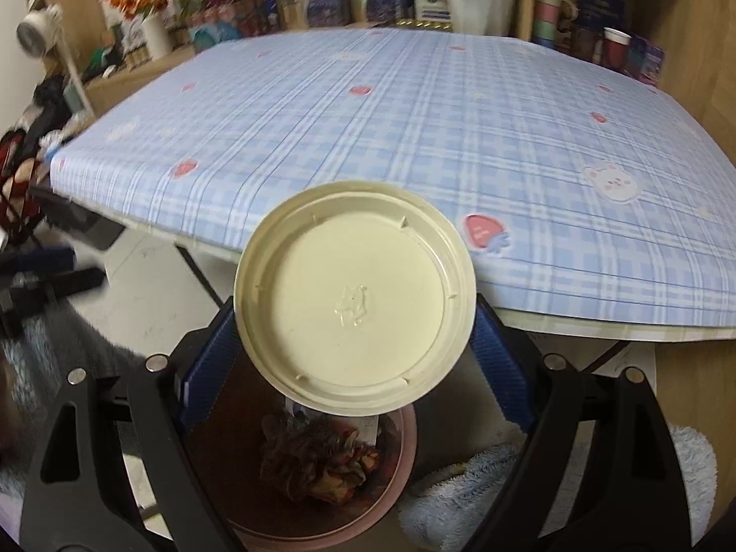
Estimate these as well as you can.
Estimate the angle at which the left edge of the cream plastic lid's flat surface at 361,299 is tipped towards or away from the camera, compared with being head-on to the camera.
Away from the camera by 8°.
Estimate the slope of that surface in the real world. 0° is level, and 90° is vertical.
14°.
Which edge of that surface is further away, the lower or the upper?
The upper edge.
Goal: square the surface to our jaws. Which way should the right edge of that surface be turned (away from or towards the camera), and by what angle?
Turn it away from the camera by 9°.
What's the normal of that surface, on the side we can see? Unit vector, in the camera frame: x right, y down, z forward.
[-0.11, -0.33, -0.94]
